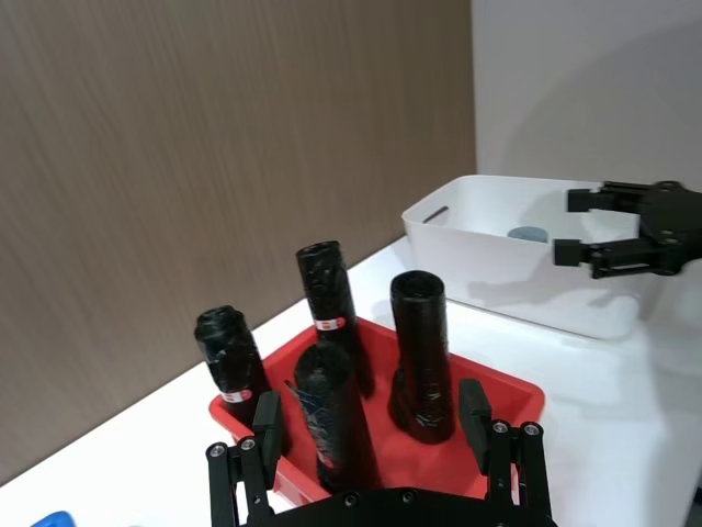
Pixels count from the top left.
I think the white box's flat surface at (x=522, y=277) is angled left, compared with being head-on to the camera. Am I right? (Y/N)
Y
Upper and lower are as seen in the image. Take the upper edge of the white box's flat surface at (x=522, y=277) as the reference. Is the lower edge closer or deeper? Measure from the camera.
Deeper.
